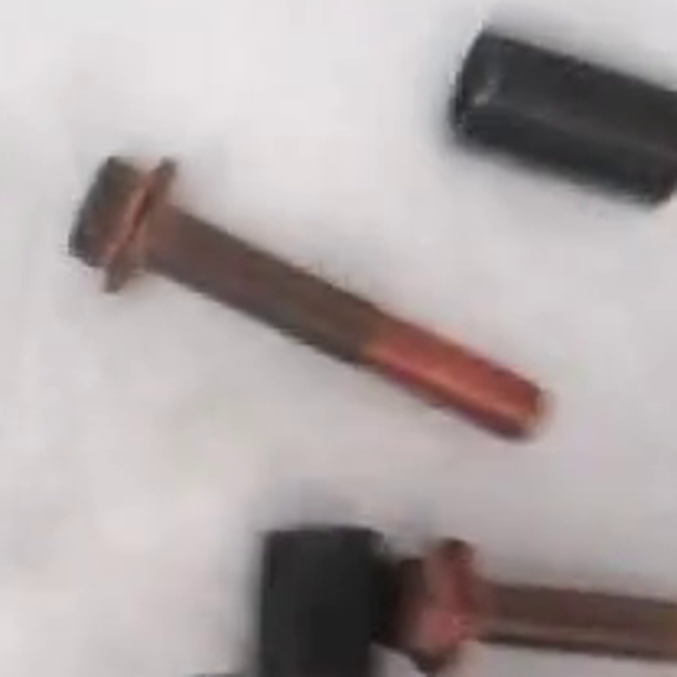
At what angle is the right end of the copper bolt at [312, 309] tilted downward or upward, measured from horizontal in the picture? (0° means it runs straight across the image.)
26° downward
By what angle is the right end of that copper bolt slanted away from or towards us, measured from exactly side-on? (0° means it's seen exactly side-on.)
10° away from us
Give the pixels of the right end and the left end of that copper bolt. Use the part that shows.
[541, 419] and [84, 200]
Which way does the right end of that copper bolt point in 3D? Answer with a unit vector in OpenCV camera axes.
(0.88, 0.43, 0.20)
